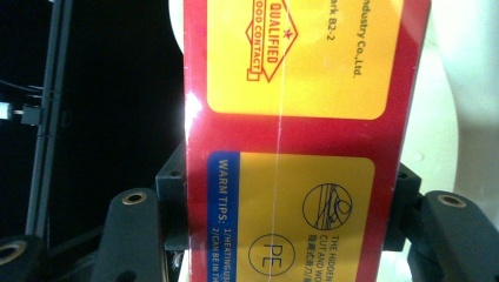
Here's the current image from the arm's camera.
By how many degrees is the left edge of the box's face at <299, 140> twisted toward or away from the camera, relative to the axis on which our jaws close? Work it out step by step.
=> Normal (right, down, forward): [-0.01, 0.30, -0.95]
Line between the fingertips: [1.00, 0.01, 0.01]
Result: away from the camera by 1 degree
